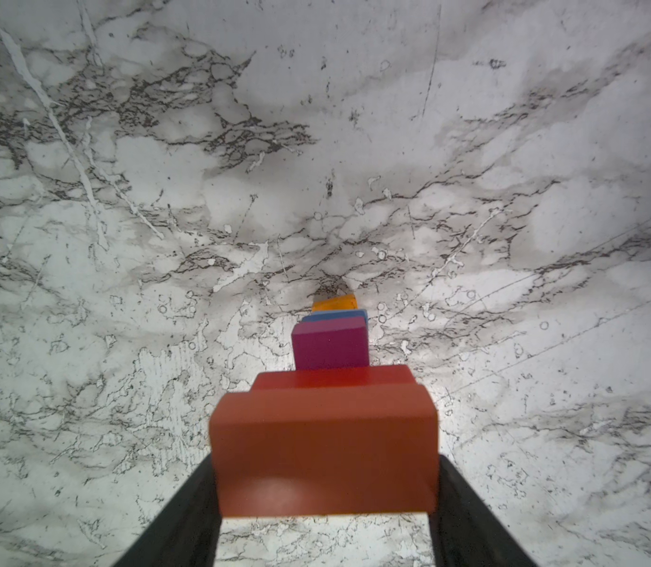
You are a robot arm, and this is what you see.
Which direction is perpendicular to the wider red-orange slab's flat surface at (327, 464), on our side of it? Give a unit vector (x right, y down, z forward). x=-0.03, y=0.17, z=-0.98
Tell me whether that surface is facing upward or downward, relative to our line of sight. Down.
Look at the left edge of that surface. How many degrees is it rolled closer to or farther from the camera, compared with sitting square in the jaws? Farther by 3 degrees.
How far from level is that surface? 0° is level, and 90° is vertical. 1 degree.
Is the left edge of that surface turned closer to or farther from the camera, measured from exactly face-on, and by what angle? Farther by 2 degrees.
